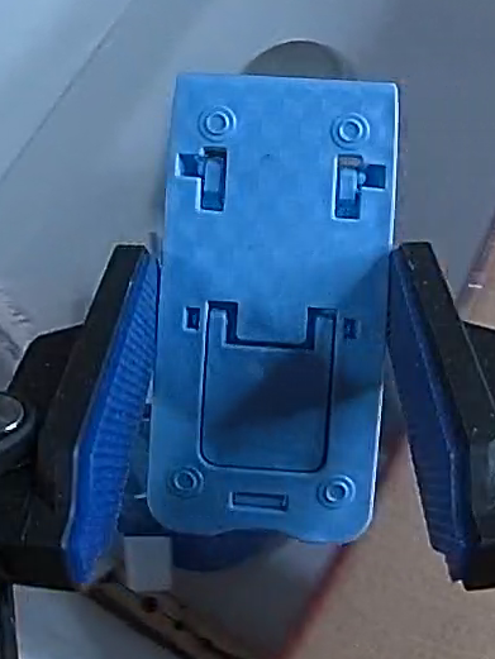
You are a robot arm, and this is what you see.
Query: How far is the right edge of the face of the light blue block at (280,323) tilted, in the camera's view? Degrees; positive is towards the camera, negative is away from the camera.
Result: 2
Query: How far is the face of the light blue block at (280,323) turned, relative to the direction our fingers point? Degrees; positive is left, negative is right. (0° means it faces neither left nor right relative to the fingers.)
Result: 4
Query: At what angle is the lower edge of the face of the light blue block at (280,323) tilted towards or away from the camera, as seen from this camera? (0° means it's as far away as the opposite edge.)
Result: Away by 6°.
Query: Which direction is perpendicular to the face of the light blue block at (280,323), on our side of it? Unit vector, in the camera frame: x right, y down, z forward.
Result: (-0.08, 0.12, -0.99)
